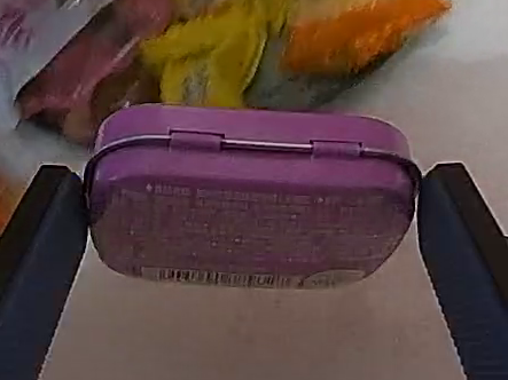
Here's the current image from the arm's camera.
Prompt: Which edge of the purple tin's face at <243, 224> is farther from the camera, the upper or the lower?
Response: The lower edge

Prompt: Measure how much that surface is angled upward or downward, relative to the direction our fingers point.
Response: Downward by 16°

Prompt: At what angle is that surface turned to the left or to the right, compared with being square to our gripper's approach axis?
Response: To the right by 1°

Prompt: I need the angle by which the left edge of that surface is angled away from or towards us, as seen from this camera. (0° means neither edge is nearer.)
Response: Towards us by 1°

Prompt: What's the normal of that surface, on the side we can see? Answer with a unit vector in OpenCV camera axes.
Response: (0.02, 0.73, -0.68)

